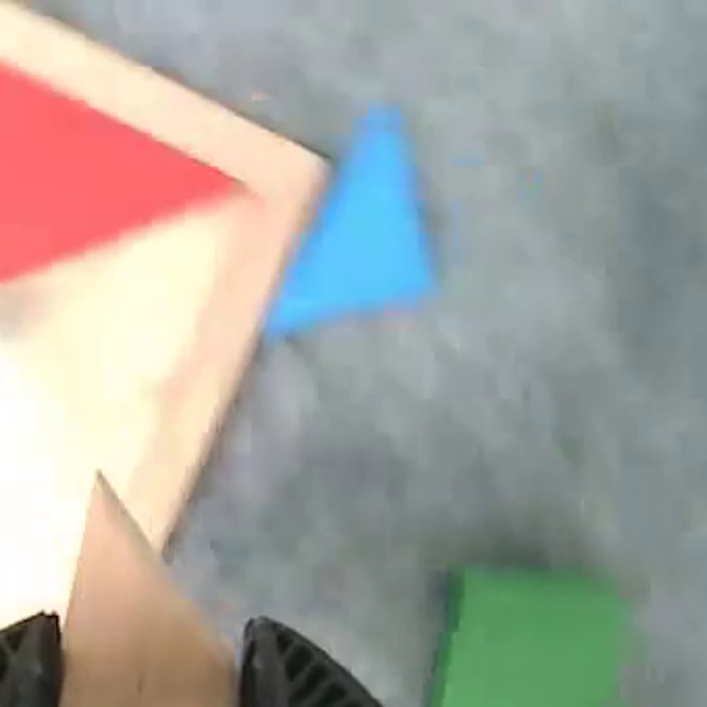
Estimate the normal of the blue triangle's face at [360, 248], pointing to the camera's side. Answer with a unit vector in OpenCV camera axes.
[0.28, 0.03, -0.96]
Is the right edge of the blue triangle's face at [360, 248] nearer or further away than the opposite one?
Further away.
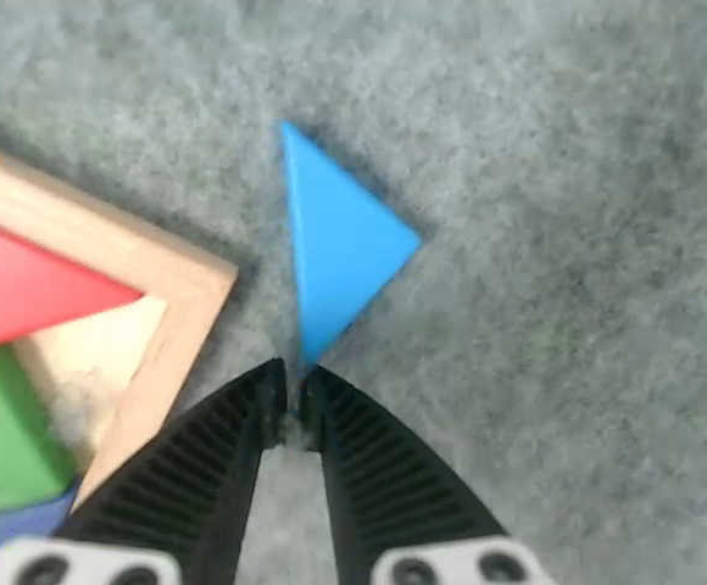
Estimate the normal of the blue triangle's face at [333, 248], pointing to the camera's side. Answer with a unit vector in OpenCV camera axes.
[0.15, 0.34, -0.93]
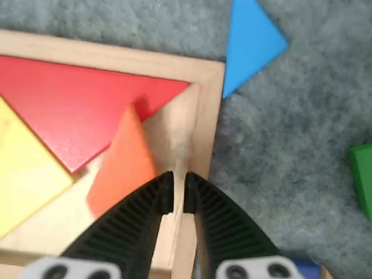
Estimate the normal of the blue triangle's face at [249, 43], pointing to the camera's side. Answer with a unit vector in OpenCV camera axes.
[-0.07, 0.20, -0.98]
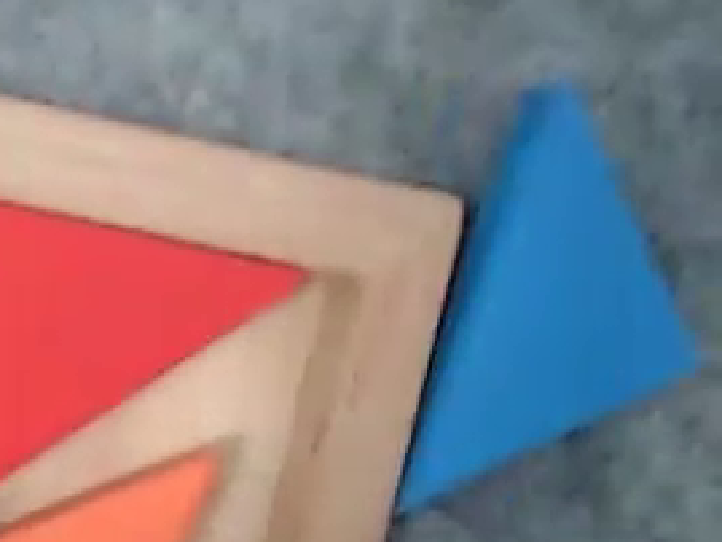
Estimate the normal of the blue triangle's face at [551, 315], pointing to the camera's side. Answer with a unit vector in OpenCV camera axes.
[0.34, -0.11, -0.93]
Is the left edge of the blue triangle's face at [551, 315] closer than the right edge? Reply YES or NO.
YES
